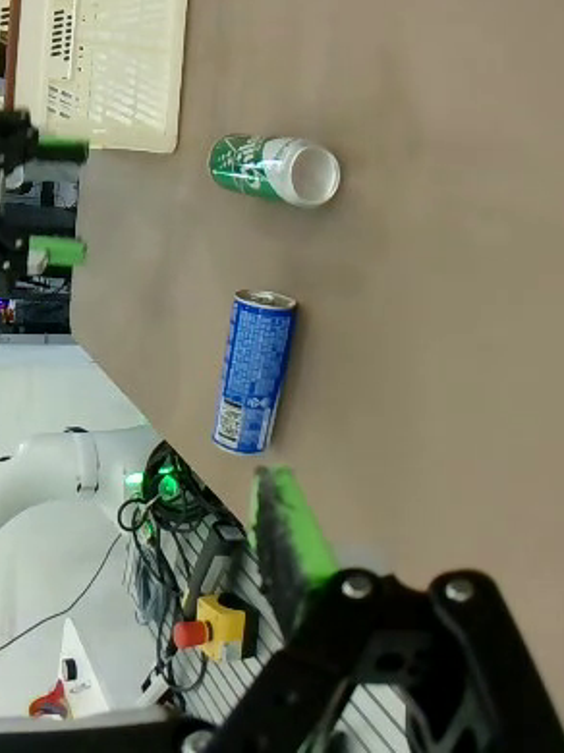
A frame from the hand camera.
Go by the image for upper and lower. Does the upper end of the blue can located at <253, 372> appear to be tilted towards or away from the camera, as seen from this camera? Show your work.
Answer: Ends: upper <268, 291>; lower <236, 453>
Axis, lower to upper (right, down, forward): [0.19, -0.93, -0.31]
Result: towards
